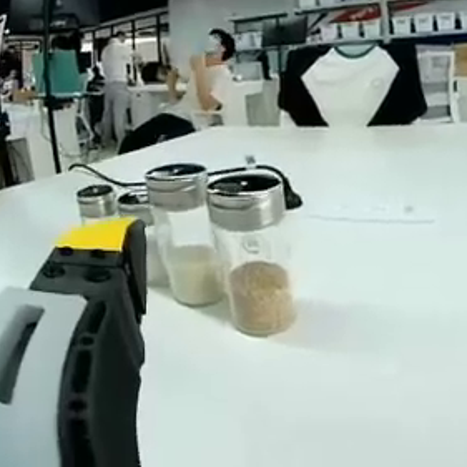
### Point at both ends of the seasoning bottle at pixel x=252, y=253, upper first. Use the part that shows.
x=239, y=170 and x=269, y=335

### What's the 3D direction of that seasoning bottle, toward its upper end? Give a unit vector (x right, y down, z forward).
[-0.14, -0.89, -0.44]

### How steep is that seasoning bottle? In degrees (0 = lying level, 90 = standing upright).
89 degrees

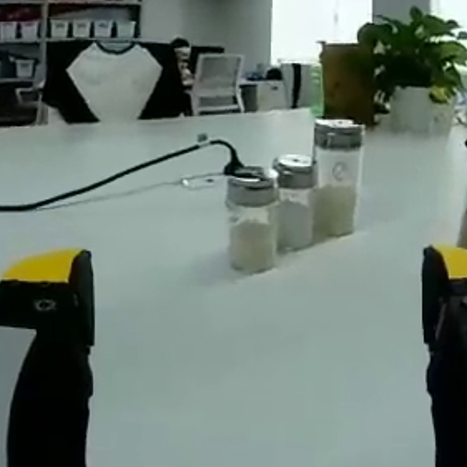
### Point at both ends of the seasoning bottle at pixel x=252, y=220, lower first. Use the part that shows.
x=253, y=271 and x=252, y=168

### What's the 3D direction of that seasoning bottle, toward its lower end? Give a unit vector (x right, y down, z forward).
[0.02, 0.88, 0.48]

